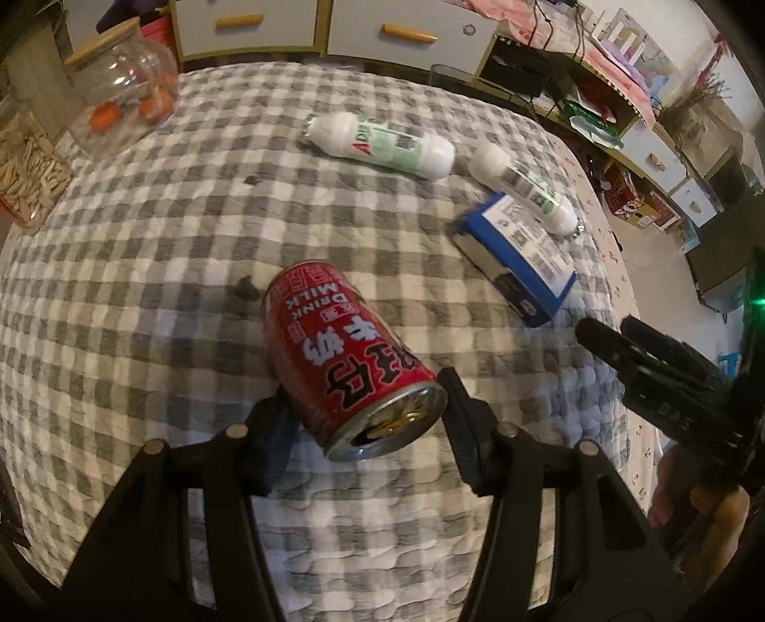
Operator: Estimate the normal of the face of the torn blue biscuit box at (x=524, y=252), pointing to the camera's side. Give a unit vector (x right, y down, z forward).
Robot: [0.17, -0.29, -0.94]
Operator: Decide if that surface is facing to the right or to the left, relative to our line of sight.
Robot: Right
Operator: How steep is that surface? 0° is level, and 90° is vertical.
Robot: 3 degrees
